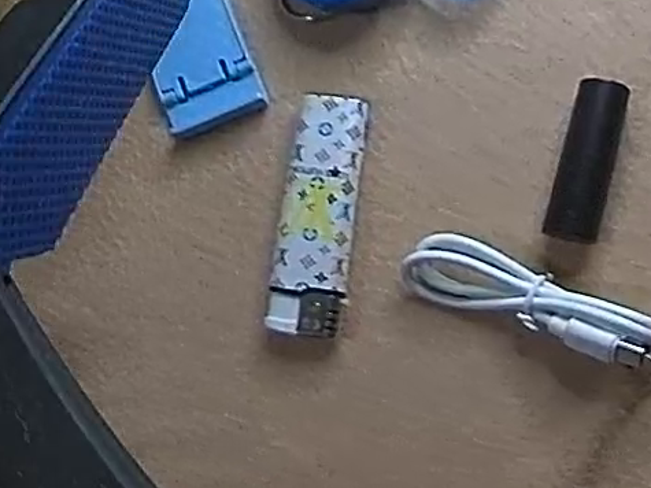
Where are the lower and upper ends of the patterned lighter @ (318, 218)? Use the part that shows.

(300, 341) and (338, 94)

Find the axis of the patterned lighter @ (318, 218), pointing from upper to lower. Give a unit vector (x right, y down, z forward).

(-0.16, 0.98, -0.08)

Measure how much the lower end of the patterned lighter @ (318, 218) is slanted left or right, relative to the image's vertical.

left by 9 degrees

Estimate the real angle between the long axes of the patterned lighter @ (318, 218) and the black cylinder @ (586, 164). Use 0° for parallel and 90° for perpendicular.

12 degrees

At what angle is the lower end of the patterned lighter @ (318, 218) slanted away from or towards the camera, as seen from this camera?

towards the camera by 6 degrees

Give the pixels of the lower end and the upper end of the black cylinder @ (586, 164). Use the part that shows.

(564, 249) and (608, 78)

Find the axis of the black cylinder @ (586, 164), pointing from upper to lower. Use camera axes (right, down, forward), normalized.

(-0.33, 0.94, 0.05)

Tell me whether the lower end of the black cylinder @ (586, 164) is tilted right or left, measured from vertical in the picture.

left

